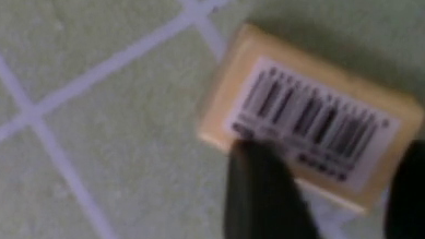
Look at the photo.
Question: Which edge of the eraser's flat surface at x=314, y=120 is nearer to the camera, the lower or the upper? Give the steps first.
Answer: Normal (right, down, forward): [0.01, 0.27, -0.96]
Result: upper

